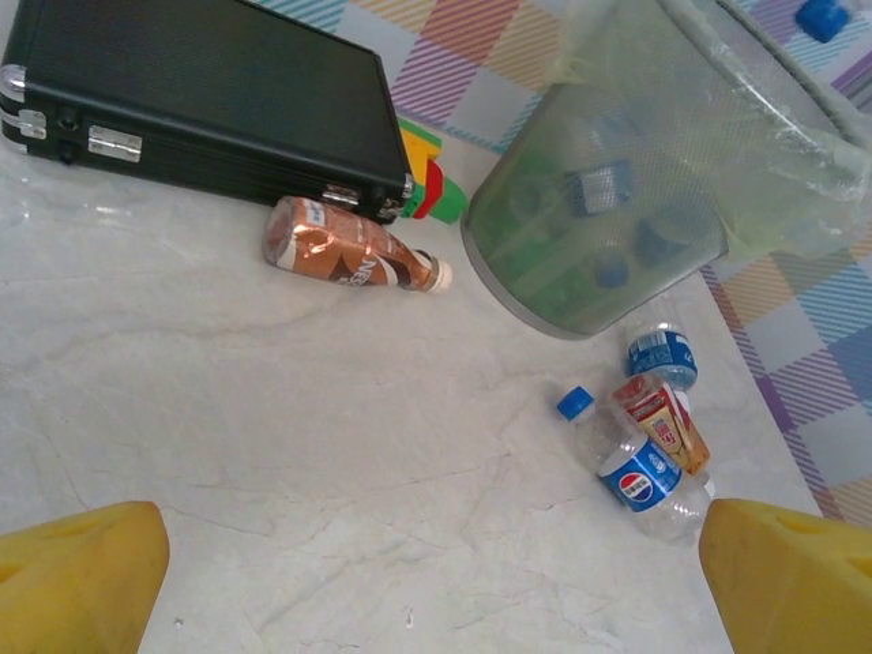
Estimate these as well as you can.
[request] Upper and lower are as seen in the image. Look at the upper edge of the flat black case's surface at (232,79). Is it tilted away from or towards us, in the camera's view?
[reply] Away from us
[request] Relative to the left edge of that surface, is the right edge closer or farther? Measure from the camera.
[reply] Farther
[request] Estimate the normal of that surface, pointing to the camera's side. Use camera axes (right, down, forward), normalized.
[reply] [0.51, -0.51, -0.70]
